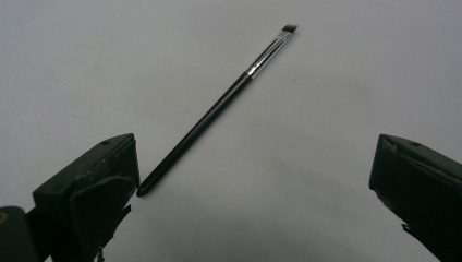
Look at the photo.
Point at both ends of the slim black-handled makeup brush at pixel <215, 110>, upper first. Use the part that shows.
<295, 23> and <137, 195>
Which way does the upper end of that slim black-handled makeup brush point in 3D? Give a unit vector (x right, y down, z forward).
[0.67, -0.74, 0.09]
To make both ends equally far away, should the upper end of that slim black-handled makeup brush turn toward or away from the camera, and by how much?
Turn it 8 deg toward the camera
